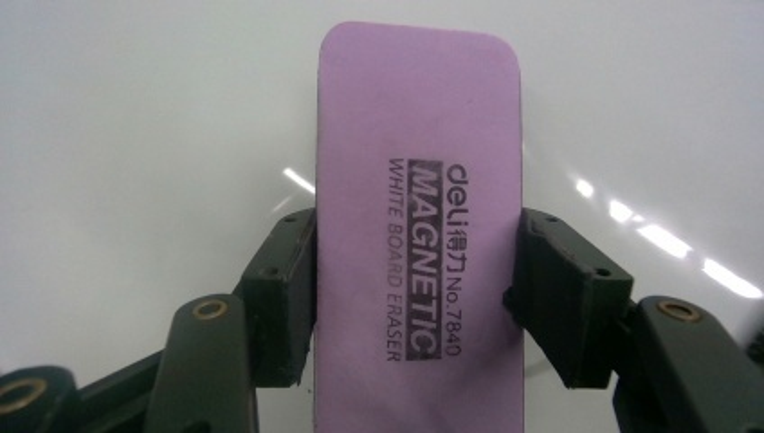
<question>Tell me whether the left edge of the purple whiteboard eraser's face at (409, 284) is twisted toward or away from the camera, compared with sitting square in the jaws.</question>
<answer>toward the camera</answer>
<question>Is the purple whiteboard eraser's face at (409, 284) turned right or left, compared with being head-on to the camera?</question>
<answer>right</answer>
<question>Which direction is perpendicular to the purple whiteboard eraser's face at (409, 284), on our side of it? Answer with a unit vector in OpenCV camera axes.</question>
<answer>(0.16, -0.03, -0.99)</answer>
